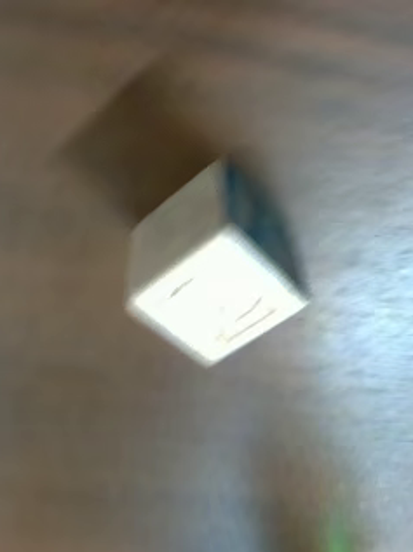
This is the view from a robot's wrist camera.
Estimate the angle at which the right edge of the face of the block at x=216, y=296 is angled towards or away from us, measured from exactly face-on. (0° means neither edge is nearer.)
2 degrees away
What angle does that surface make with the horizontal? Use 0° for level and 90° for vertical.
1 degree
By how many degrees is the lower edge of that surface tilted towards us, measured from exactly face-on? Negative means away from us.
-39
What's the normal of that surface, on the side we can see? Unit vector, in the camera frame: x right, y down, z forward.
[0.02, 0.60, -0.80]
